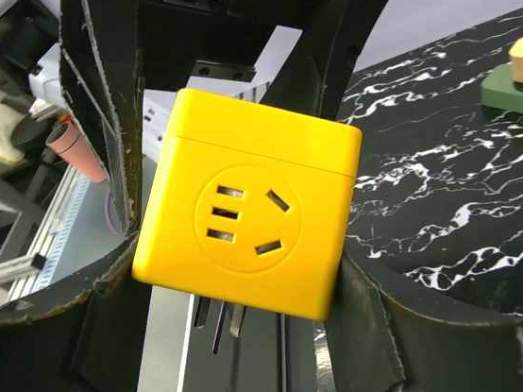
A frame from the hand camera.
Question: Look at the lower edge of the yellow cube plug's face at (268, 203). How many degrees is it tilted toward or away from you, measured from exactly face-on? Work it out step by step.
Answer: Normal (right, down, forward): x=0.11, y=-0.08, z=-0.99
Result: Toward by 4°.

